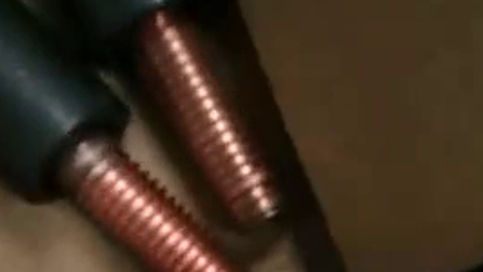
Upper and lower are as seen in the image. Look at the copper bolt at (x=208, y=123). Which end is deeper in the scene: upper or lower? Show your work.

Ends: lower (x=262, y=222); upper (x=149, y=14)
Axis, upper to lower (right, down, forward): [0.45, 0.85, -0.27]
Result: upper

